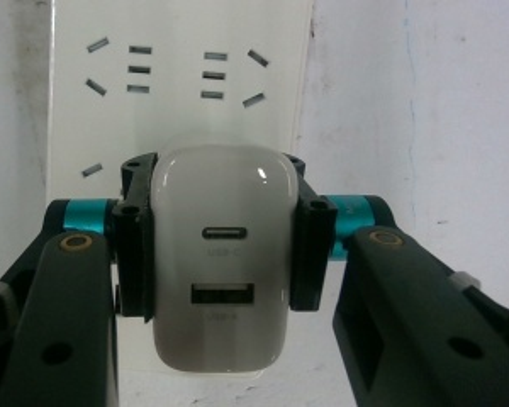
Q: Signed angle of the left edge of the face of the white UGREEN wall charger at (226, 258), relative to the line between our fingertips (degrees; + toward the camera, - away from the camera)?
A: -2
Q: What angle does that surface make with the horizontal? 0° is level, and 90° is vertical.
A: 2°
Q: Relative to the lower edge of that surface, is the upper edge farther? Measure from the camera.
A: no
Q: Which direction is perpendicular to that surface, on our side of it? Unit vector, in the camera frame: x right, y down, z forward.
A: [0.17, 0.19, -0.97]
